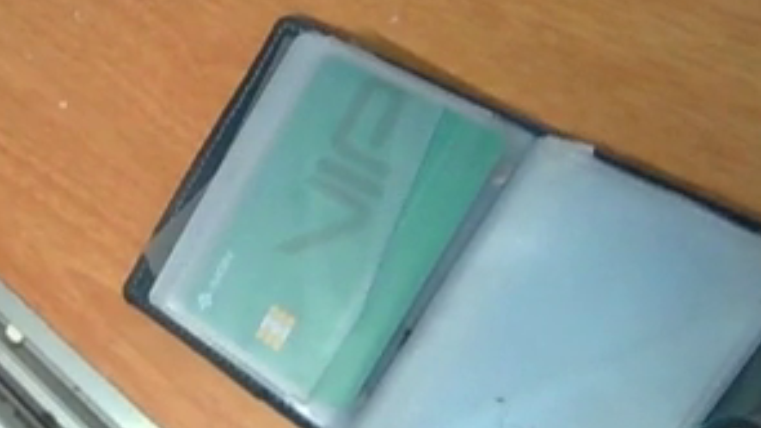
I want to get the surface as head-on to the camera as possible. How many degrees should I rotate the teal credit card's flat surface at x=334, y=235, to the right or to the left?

Turn it right by 15°.

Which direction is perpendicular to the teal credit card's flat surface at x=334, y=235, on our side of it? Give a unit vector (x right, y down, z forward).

[-0.23, -0.14, -0.96]

